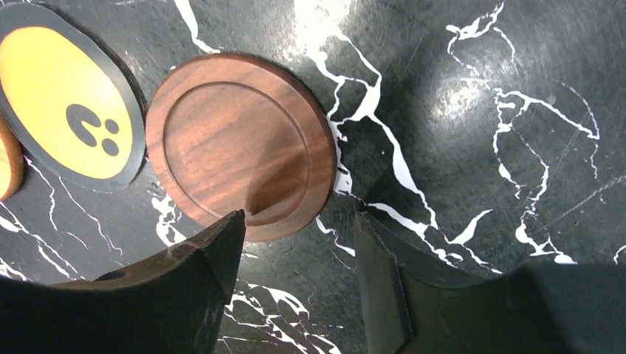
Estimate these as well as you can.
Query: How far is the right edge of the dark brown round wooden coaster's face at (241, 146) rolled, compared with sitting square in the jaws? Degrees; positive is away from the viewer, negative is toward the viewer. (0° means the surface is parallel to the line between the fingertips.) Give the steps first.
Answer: Normal (right, down, forward): [-0.21, 0.43, -0.88]
Line between the fingertips: [1.00, -0.01, 0.01]
Result: -13
